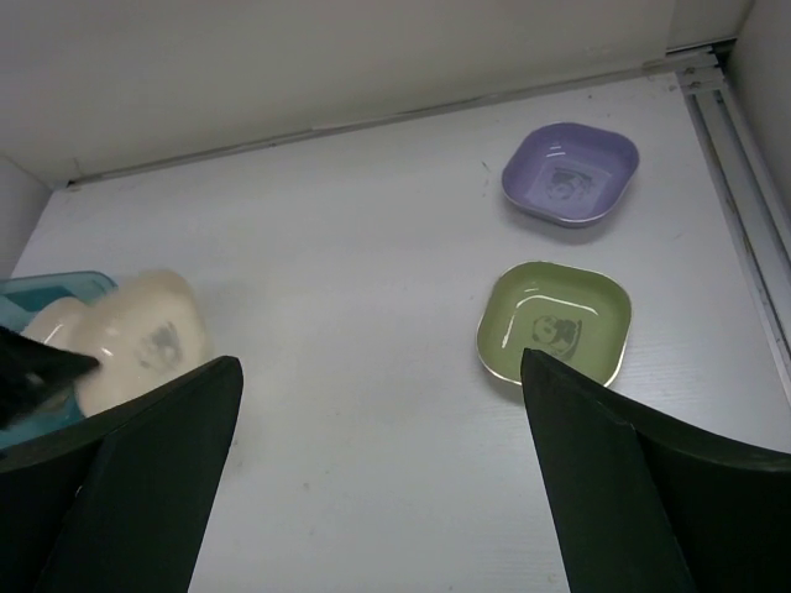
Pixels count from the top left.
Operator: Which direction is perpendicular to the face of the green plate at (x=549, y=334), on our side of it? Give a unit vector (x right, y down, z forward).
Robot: (-0.29, -0.47, -0.84)
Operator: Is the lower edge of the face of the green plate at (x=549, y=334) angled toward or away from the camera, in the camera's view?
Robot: Toward
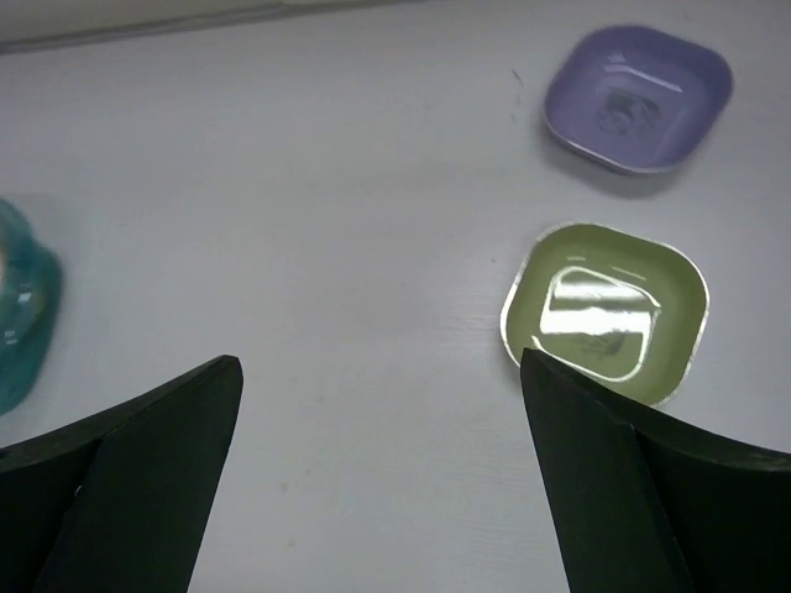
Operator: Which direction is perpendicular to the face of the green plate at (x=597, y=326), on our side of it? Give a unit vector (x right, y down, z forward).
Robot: (-0.20, -0.30, -0.93)
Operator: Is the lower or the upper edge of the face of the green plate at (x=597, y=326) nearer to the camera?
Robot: Lower
